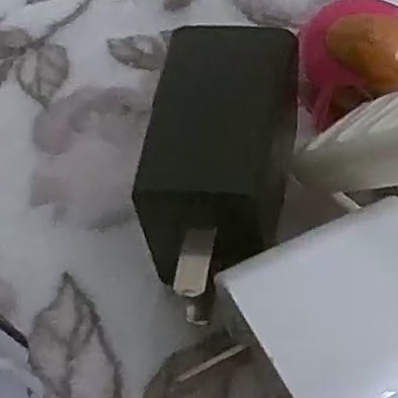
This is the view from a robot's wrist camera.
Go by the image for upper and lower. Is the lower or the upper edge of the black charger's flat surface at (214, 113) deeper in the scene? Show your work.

Normal (right, down, forward): [-0.13, -0.58, -0.81]
Result: The upper edge.

